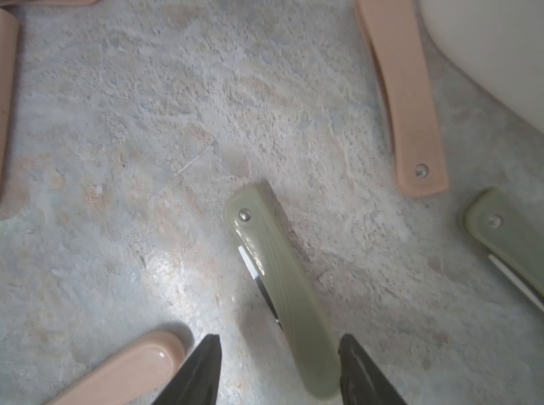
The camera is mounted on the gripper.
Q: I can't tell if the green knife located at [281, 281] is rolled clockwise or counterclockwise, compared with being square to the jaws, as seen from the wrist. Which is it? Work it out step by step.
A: Ends: upper [236, 192]; lower [336, 393]
Axis, lower to upper (right, down, forward): x=-0.48, y=-0.87, z=0.11
Fingers: x=0.03, y=-0.41, z=0.91
Result: Counterclockwise
